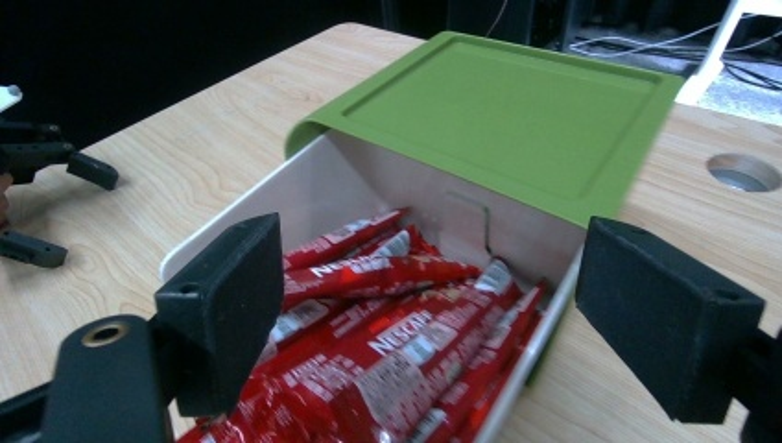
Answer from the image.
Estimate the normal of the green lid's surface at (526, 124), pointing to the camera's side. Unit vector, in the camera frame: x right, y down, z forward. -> [-0.09, -0.71, -0.70]
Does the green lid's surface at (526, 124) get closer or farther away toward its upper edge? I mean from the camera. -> Farther away.
